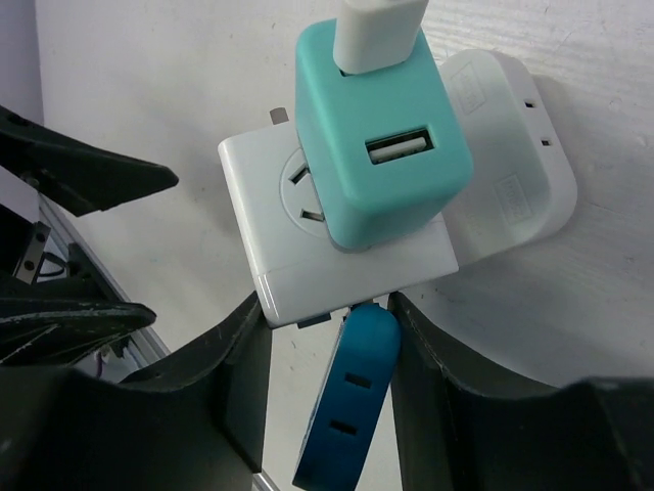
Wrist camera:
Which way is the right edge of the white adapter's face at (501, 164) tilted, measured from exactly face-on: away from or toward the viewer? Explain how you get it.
Normal (right, down, forward): [-0.75, 0.17, -0.64]
Result: toward
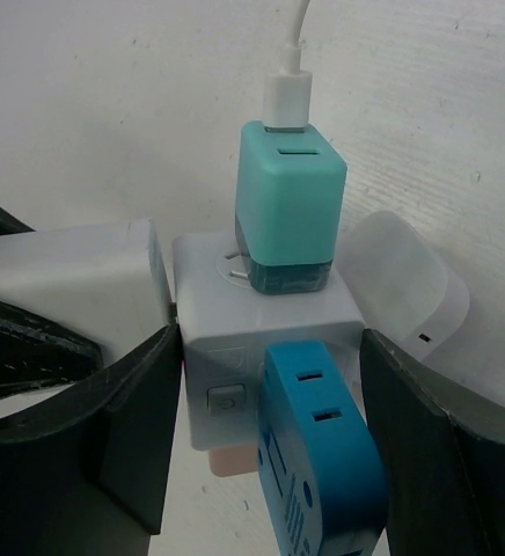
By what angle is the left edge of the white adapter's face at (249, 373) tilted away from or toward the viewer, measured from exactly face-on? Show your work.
Normal (right, down, forward): [0.13, 0.47, -0.87]
Result: 9° toward
